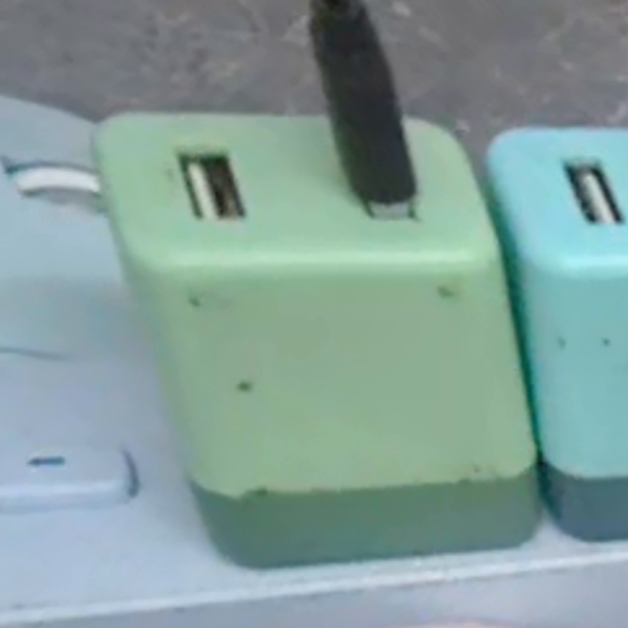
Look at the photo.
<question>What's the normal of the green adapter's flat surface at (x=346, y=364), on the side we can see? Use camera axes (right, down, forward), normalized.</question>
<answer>[0.12, 0.63, -0.77]</answer>
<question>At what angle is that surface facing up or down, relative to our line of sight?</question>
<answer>down by 40 degrees</answer>
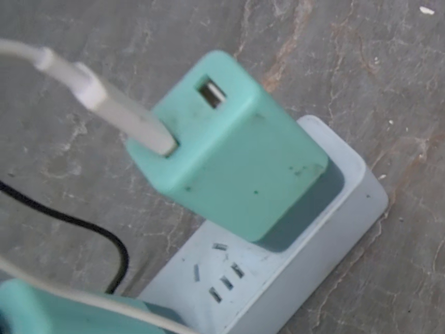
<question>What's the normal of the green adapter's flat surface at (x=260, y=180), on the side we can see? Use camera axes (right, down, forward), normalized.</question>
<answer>[0.34, 0.47, -0.81]</answer>
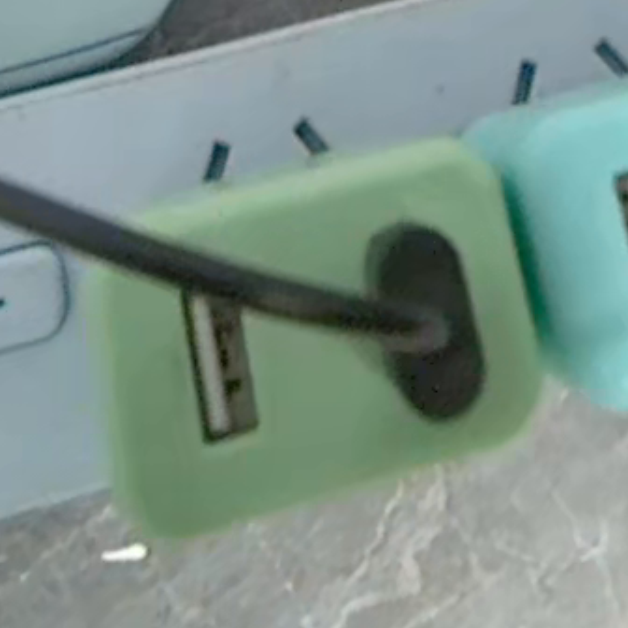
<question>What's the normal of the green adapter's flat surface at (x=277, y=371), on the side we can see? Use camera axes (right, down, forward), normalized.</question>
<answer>[0.05, 0.10, -0.99]</answer>
